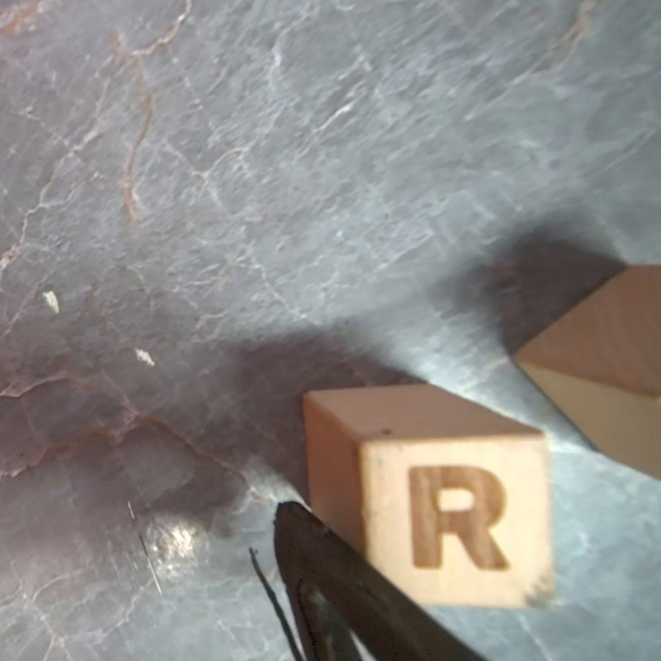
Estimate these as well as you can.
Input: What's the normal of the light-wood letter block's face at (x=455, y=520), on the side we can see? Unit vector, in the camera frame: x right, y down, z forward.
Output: [0.36, 0.16, -0.92]
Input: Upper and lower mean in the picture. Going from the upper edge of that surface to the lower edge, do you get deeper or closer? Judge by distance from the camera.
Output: deeper
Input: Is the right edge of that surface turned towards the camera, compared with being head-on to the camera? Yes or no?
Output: no
